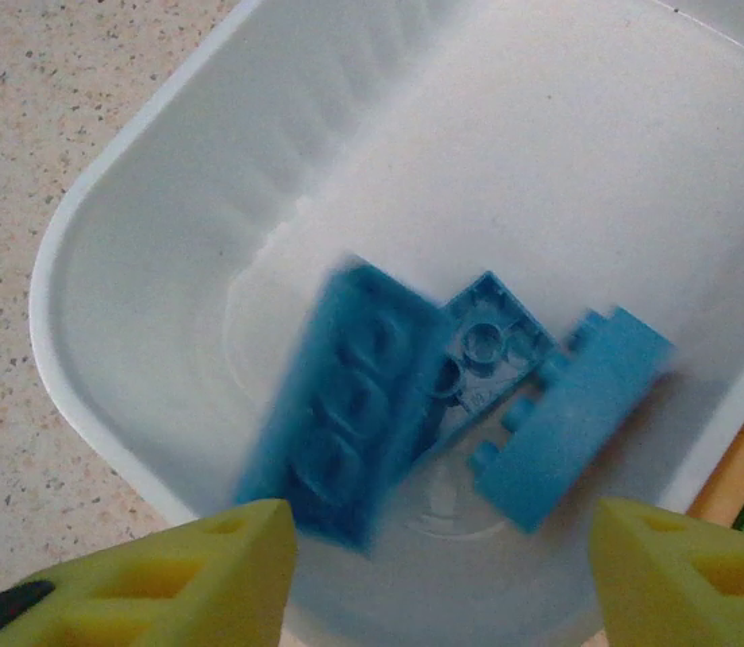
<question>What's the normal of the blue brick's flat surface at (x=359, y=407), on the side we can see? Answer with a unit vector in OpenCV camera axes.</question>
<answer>x=0.31, y=-0.08, z=-0.95</answer>
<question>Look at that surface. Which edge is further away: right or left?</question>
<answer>right</answer>
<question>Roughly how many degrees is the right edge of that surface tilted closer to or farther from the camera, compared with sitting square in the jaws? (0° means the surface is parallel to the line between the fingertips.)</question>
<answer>25° farther</answer>
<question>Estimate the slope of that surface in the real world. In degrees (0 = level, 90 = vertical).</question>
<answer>33°</answer>
